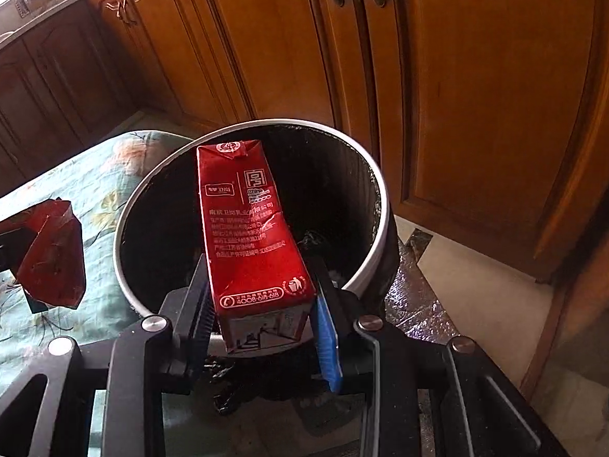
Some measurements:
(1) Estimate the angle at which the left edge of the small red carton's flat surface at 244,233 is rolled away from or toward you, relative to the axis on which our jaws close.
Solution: 1° toward.
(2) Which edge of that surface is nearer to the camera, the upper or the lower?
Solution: Lower.
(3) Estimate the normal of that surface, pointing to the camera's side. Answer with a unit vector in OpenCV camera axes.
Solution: x=0.11, y=-0.66, z=-0.75
